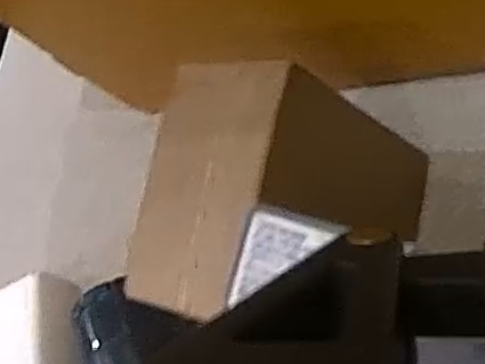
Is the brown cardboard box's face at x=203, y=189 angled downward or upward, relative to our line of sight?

up

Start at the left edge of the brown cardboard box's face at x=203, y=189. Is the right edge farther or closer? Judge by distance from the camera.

closer

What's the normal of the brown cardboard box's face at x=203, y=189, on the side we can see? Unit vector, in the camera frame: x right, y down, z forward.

[-0.72, -0.30, -0.63]

